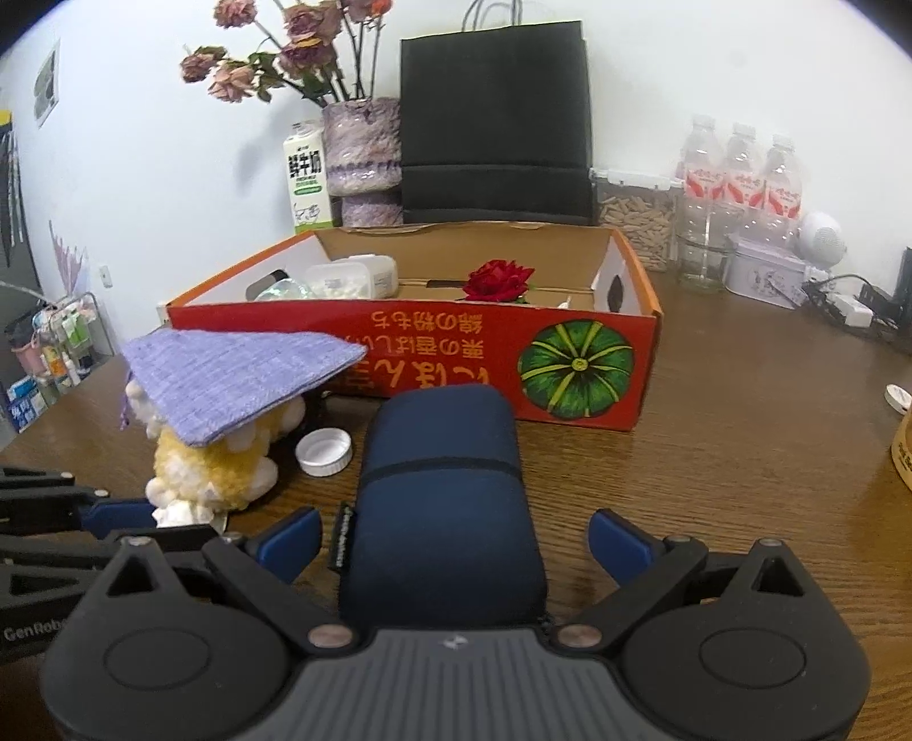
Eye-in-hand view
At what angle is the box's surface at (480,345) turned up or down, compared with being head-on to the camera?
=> 29° down
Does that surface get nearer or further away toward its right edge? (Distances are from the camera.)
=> nearer
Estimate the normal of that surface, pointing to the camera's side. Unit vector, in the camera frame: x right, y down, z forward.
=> (-0.24, 0.53, -0.82)
